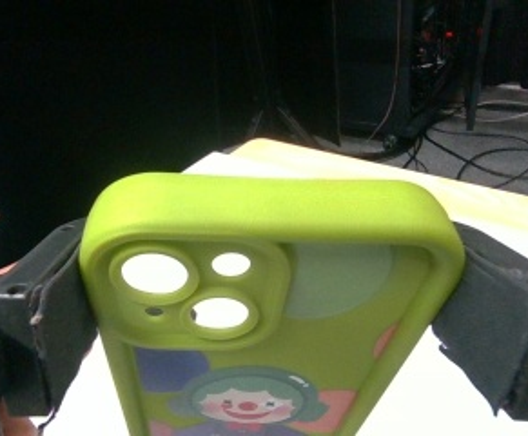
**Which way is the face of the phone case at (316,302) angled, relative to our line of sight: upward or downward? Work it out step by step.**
Normal (right, down, forward): (0.11, 0.60, -0.80)
Result: downward

